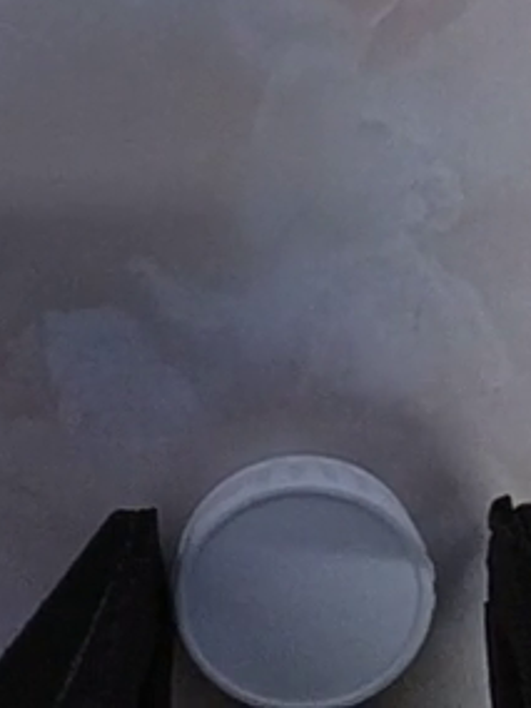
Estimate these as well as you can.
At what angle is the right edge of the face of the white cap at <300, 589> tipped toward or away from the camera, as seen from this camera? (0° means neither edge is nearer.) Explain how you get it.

Normal (right, down, forward): (0.04, 0.09, -1.00)
Result: 5 degrees away

